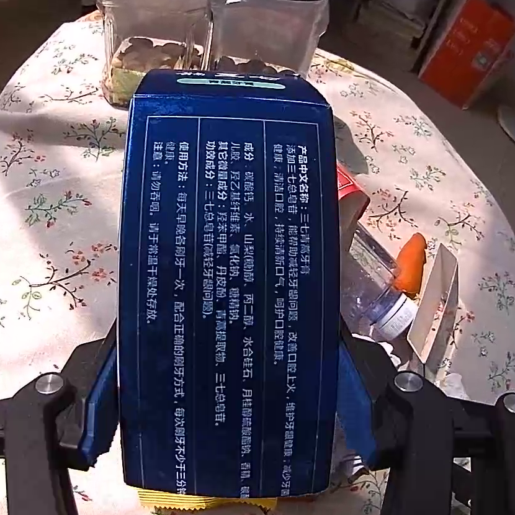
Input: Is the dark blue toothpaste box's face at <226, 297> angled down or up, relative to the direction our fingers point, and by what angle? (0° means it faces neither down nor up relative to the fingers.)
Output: up by 24 deg
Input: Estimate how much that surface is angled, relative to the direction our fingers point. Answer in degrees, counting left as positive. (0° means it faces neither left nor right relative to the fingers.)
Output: -4
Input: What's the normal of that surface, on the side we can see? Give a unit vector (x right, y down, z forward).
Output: x=0.15, y=-0.04, z=-0.99
